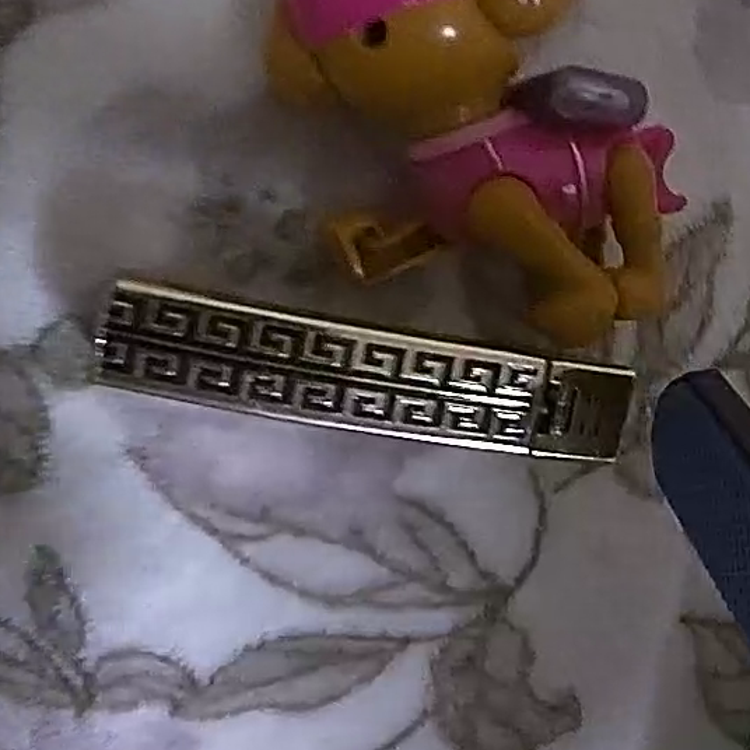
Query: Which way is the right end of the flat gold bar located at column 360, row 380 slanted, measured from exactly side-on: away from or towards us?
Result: Away from us.
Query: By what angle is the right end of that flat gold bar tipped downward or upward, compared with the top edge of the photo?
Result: 10 deg downward.
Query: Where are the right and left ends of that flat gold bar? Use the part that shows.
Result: column 630, row 420 and column 93, row 324
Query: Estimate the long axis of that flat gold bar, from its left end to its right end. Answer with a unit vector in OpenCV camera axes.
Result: [0.96, 0.18, 0.22]
